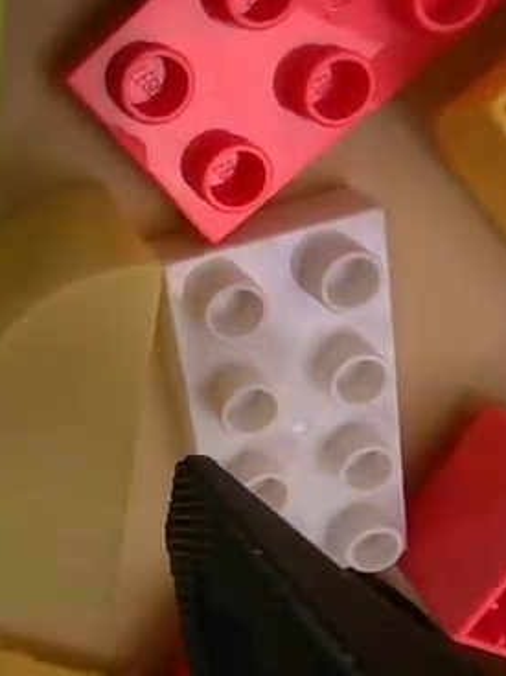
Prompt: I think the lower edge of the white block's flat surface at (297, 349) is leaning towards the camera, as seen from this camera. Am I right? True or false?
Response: false

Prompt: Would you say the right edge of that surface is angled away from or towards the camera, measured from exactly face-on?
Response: away from the camera

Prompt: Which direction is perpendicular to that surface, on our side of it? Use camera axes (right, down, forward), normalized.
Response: x=0.35, y=0.45, z=-0.82

